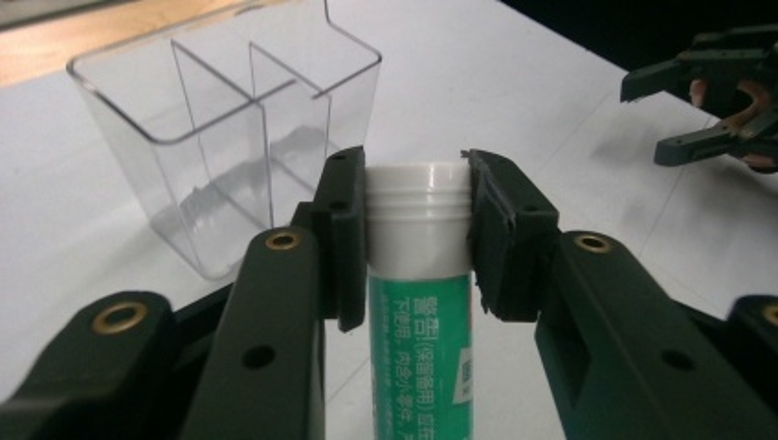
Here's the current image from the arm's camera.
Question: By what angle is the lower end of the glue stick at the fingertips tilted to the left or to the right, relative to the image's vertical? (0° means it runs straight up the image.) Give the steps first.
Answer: Ends: lower (x=428, y=439); upper (x=411, y=164)
Result: 4° right

